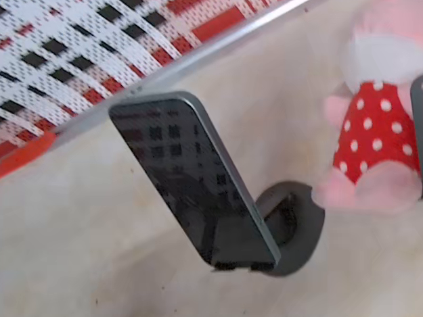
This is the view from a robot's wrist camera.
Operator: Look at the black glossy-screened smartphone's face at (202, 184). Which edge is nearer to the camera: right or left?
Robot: Right
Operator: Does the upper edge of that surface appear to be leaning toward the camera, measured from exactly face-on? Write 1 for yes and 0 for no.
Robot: 1
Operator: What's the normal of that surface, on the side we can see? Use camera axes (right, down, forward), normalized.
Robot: (-0.51, 0.60, -0.62)
